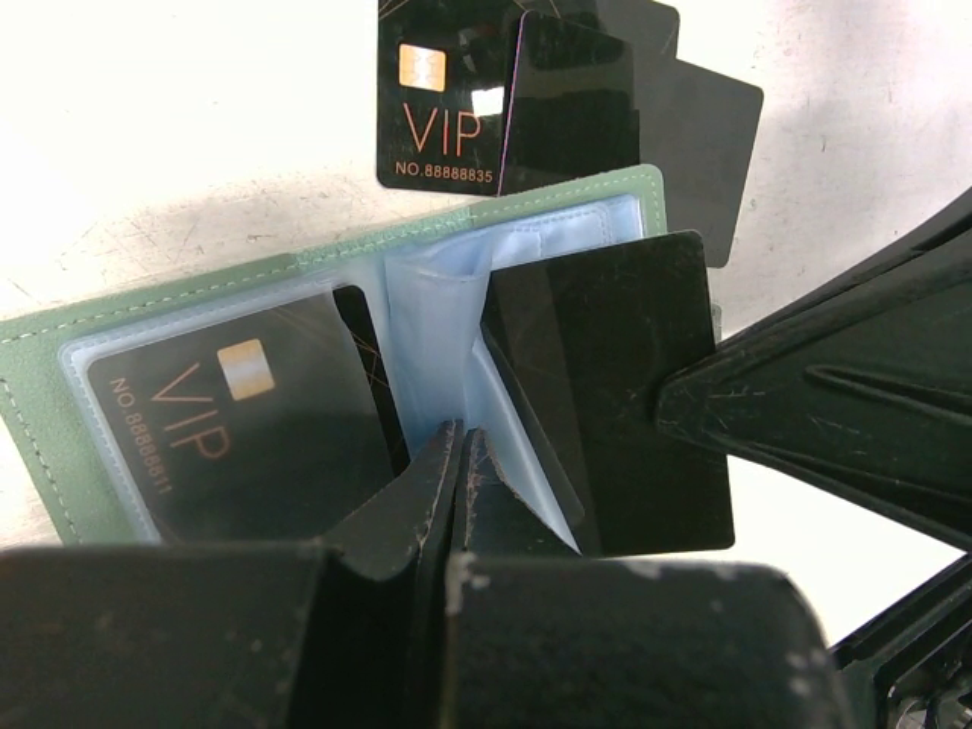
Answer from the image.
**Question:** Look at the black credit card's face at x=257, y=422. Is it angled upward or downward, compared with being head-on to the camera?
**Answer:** downward

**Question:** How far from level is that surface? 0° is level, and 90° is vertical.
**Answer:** 2°

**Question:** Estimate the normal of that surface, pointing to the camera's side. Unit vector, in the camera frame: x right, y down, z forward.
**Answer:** (0.47, 0.16, -0.87)

